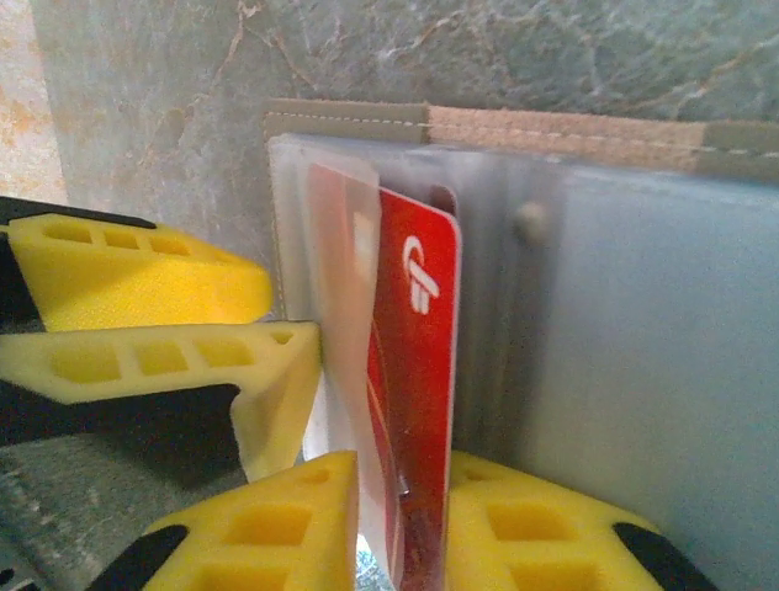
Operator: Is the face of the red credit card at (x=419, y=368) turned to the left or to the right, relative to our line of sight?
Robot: left
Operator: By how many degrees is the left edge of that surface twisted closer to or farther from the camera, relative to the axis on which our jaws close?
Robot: 59 degrees farther
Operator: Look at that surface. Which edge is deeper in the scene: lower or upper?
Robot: lower
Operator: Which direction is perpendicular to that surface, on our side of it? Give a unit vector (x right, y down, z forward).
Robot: x=-0.87, y=0.19, z=-0.46
